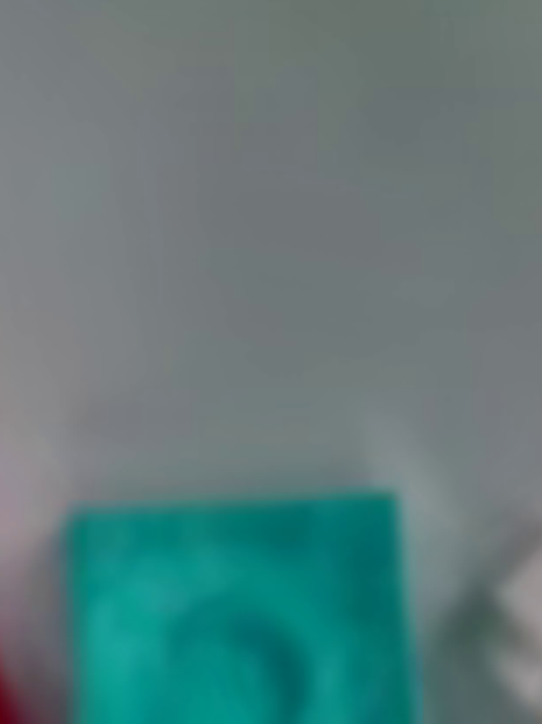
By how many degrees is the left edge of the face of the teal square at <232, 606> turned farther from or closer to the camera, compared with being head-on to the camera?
3° farther from the camera
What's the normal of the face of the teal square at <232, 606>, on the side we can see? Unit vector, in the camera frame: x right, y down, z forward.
[-0.03, 0.07, -1.00]
